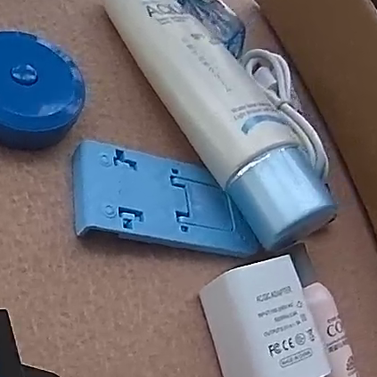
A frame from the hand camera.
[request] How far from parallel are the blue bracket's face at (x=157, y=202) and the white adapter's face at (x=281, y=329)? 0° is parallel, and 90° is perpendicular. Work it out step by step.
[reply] Normal (right, down, forward): (0.53, -0.52, -0.67)
Other normal: (0.47, -0.50, -0.73)
Result: 5°
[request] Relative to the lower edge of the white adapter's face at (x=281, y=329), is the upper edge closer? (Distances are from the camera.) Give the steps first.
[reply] Normal (right, down, forward): (0.47, -0.50, -0.73)
Result: no
